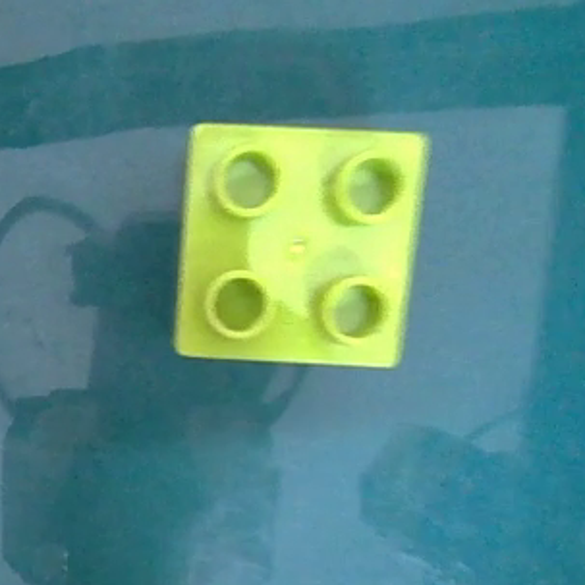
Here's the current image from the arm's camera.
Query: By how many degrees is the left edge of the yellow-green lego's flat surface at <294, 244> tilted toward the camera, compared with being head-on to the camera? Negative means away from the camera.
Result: 11
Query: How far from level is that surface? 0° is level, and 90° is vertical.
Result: 3 deg
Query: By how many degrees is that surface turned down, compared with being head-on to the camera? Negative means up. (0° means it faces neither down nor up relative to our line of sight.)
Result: 1
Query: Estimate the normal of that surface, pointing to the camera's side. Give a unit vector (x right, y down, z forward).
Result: [0.19, 0.07, -0.98]
